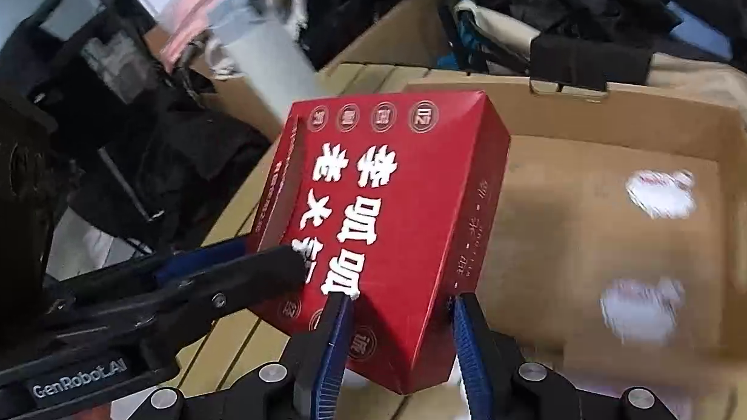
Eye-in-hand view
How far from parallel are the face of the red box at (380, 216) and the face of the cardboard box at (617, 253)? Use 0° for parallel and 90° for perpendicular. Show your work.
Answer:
Normal (right, down, forward): x=-0.60, y=-0.20, z=-0.77
Other normal: x=-0.43, y=-0.52, z=-0.74
Result: 21 degrees
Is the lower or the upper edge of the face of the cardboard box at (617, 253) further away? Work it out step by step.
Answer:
Normal (right, down, forward): x=-0.43, y=-0.52, z=-0.74
Result: upper
